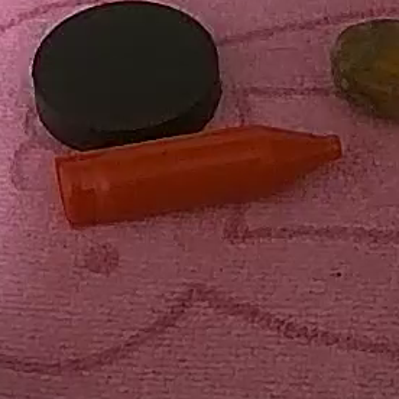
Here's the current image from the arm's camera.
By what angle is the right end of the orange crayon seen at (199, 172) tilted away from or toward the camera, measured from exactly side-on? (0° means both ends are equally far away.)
Away by 7°
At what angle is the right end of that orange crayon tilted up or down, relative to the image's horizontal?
Up by 10°
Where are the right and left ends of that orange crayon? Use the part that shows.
(342, 147) and (56, 196)
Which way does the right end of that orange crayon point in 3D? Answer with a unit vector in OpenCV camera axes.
[0.98, -0.17, 0.12]
